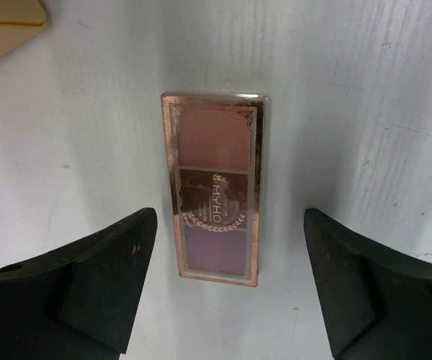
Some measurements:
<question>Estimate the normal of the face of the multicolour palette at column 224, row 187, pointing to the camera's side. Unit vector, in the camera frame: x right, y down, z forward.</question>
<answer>[-0.27, 0.42, -0.87]</answer>
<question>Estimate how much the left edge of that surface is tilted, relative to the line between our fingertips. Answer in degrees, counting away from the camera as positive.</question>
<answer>11</answer>
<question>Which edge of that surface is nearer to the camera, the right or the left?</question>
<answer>The right edge</answer>
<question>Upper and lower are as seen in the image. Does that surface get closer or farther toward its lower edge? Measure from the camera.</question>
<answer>Farther</answer>
